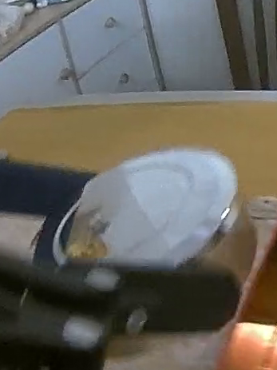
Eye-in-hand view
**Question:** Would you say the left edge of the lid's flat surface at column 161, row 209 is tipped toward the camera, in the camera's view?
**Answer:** No

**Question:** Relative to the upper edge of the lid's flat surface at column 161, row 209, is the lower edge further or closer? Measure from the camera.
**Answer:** Closer

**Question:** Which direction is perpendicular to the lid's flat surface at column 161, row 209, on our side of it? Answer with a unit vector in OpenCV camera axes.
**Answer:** [-0.35, -0.78, -0.52]

